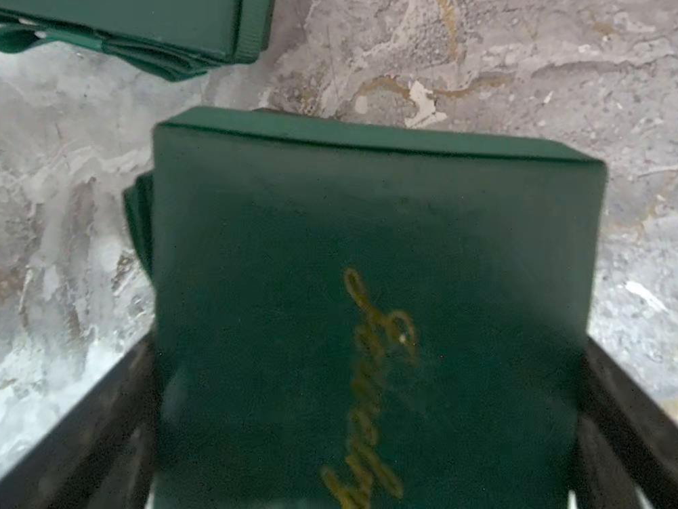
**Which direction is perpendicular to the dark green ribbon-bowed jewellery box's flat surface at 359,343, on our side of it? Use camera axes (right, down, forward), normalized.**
(-0.06, 0.29, -0.96)

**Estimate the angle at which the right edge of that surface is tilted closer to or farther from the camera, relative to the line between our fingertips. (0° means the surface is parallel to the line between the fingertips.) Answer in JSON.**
{"direction": "none", "degrees": 0}

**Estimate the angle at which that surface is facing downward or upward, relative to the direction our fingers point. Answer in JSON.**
{"direction": "up", "degrees": 28}

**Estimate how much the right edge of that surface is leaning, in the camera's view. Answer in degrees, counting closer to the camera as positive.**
1

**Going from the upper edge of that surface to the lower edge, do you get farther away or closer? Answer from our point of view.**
Farther away.

